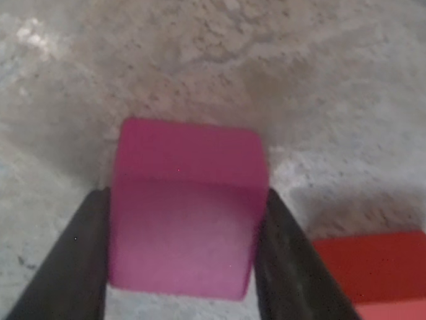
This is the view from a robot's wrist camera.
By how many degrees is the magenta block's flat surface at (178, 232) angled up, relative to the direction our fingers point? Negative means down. 12
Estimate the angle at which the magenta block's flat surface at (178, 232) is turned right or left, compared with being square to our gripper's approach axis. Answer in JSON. {"direction": "left", "degrees": 4}
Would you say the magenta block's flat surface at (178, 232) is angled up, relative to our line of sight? no
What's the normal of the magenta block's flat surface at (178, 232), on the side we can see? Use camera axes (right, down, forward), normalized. (0.01, 0.61, -0.80)
